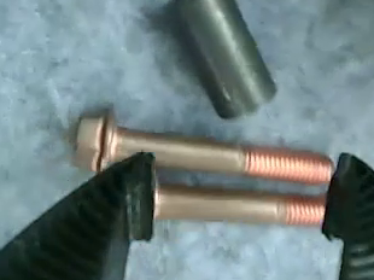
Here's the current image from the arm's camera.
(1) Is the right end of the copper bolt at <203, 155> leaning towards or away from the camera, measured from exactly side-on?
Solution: away from the camera
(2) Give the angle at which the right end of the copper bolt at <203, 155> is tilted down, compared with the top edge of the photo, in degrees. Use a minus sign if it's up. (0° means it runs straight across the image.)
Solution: 8
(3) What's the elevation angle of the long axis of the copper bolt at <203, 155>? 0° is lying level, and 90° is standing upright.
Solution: 5 deg
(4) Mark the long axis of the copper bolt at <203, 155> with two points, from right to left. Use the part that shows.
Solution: <333, 174> and <76, 136>
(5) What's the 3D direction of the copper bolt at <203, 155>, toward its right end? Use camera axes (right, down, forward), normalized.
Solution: (0.97, 0.15, 0.20)
